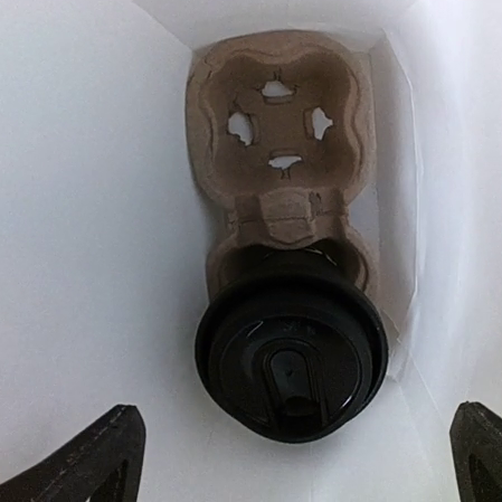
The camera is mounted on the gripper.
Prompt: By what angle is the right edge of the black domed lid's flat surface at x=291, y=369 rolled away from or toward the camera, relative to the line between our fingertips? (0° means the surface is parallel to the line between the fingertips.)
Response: 2° toward

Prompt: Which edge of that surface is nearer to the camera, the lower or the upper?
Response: upper

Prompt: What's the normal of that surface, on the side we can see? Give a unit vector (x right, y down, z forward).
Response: x=-0.14, y=0.23, z=-0.96

